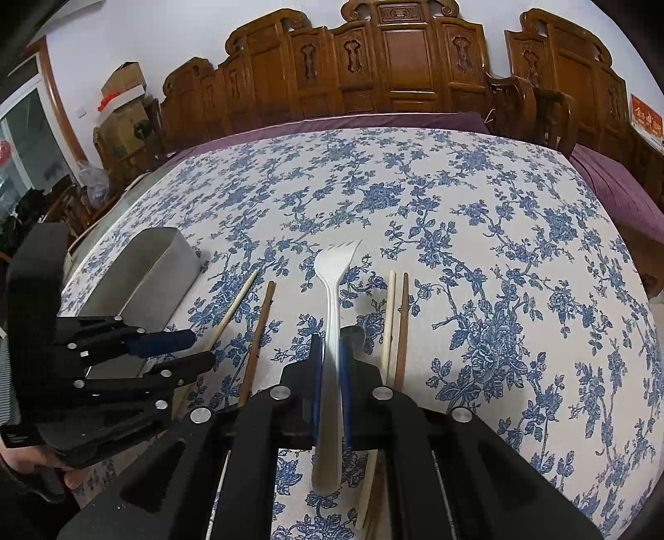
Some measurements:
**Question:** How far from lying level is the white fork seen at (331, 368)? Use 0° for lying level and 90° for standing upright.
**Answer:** 10 degrees

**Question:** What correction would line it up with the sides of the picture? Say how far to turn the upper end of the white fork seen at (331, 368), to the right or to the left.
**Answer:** turn it left by 1 degree

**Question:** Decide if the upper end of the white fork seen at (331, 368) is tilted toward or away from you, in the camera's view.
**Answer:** away

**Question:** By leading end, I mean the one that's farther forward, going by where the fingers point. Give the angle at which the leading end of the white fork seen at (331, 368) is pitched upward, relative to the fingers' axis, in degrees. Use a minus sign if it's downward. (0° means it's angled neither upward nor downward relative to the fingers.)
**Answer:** 45

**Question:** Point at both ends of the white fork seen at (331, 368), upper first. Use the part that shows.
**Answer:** (334, 240) and (328, 495)

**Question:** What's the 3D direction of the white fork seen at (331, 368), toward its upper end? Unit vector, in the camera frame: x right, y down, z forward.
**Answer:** [0.02, -0.84, 0.53]

